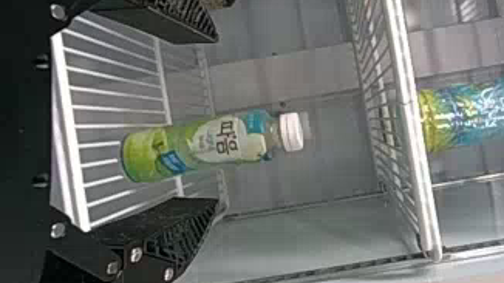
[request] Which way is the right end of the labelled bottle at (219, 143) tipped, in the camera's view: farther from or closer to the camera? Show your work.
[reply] Ends: right (302, 127); left (122, 161)
Axis, left to right (right, down, forward): [0.97, -0.18, -0.18]
Result: closer to the camera
